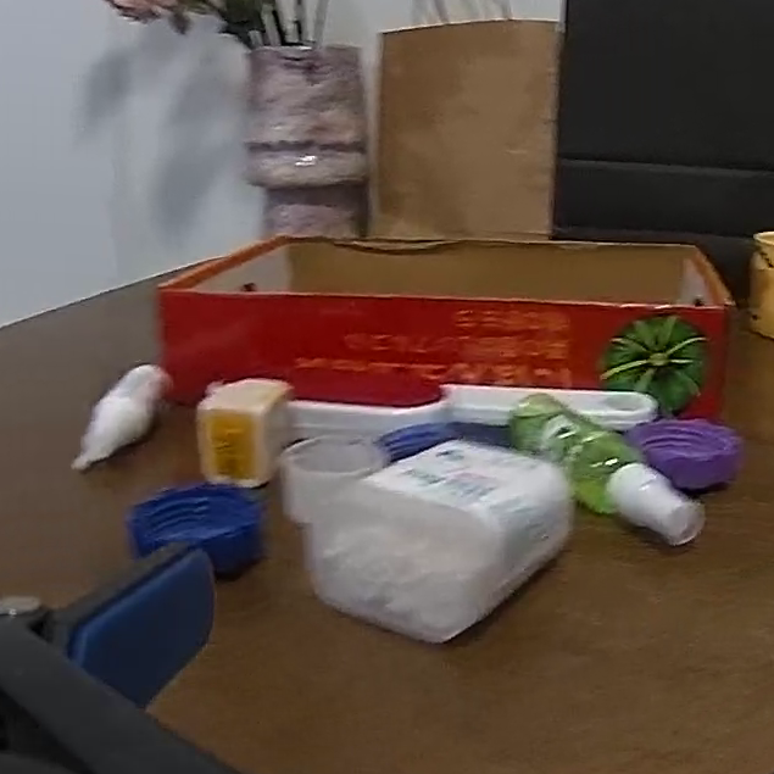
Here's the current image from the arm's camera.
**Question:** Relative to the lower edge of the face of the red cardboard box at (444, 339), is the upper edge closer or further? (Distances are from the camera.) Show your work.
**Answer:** Normal (right, down, forward): (-0.22, 0.29, -0.93)
Result: closer

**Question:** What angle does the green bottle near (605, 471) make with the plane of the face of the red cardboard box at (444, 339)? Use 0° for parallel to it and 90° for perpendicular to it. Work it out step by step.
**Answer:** Ends: left (517, 406); right (694, 537)
Axis, right to left (right, down, forward): (-0.38, -0.36, 0.85)
Other normal: (-0.22, 0.29, -0.93)
Result: 54 degrees

